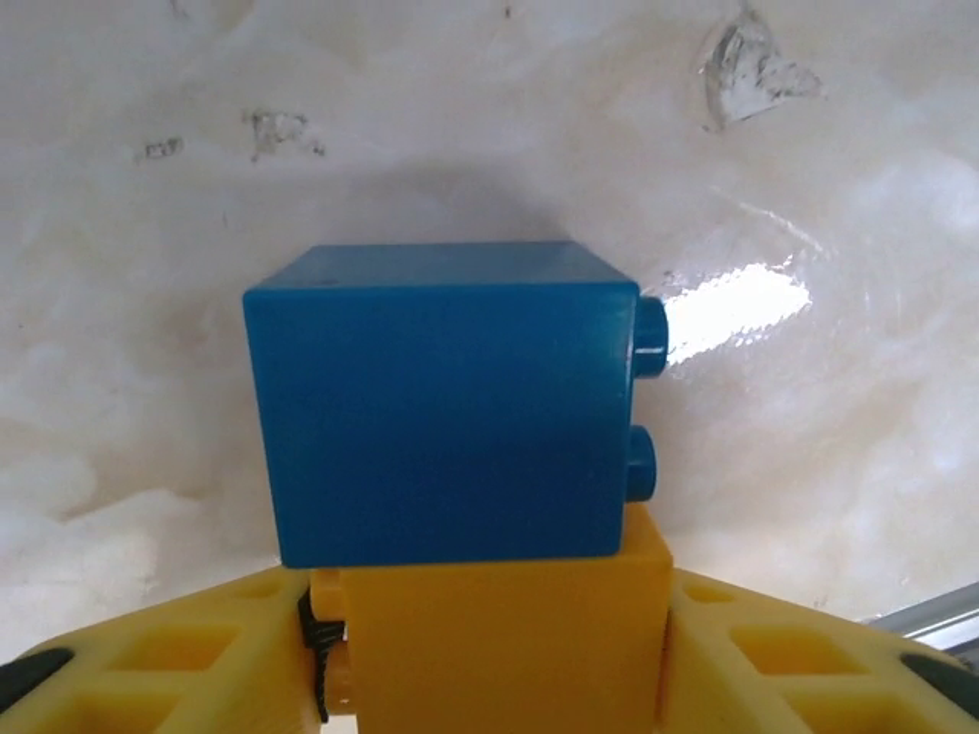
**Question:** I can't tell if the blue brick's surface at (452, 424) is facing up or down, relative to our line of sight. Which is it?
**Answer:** down

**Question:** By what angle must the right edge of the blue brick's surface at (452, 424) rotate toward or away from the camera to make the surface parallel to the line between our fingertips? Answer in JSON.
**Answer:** {"turn": "toward", "degrees": 3}

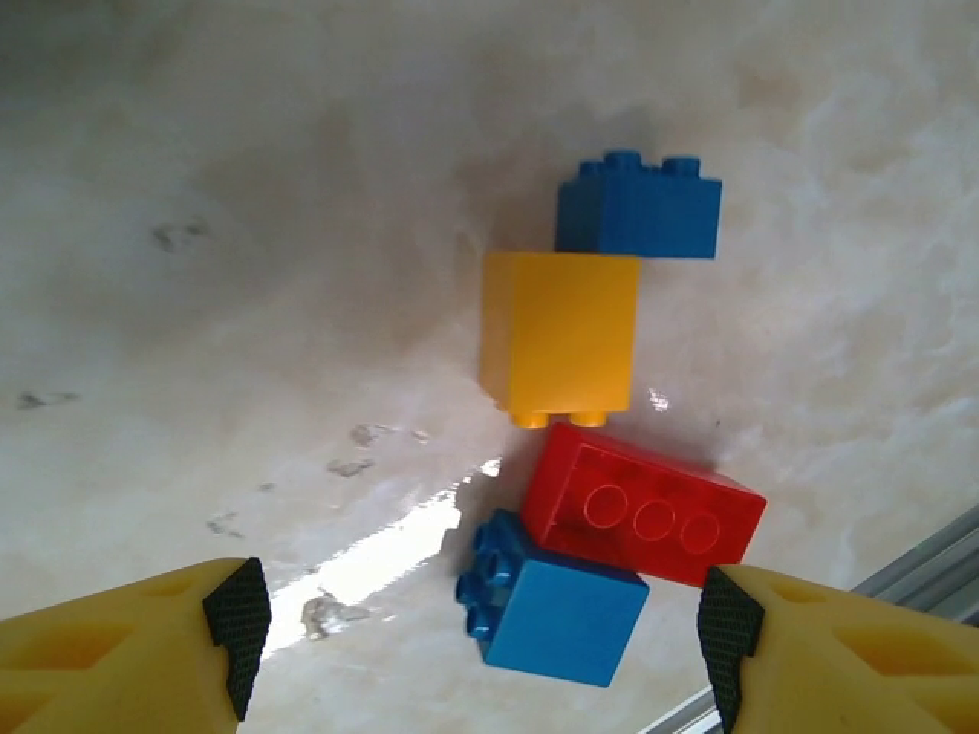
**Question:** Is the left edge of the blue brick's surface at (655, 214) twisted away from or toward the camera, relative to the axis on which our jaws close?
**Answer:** toward

